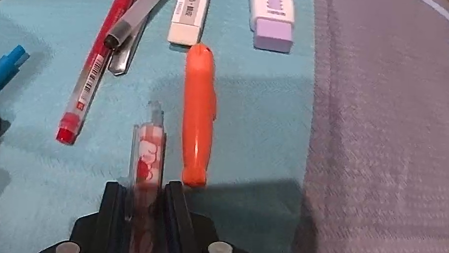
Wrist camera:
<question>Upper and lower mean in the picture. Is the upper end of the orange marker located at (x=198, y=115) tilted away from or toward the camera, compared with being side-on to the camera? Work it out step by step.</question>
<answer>Ends: upper (x=200, y=43); lower (x=195, y=186)
Axis, lower to upper (right, down, forward): (0.01, -0.95, 0.31)
Result: Away.</answer>
